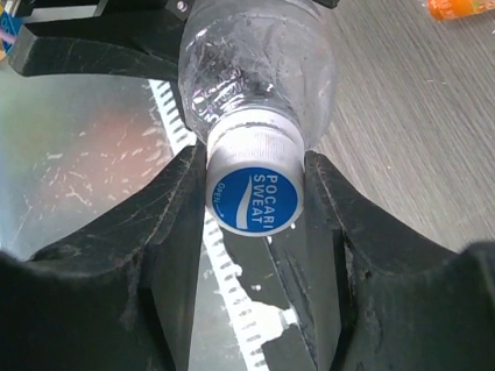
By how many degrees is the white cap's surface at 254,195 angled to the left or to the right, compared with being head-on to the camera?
left by 4 degrees
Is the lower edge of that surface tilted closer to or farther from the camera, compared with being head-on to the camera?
farther
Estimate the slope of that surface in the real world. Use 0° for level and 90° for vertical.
39 degrees
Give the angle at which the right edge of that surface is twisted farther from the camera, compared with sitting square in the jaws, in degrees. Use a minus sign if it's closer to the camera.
-3
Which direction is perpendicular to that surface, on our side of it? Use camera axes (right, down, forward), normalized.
x=-0.08, y=0.44, z=-0.89
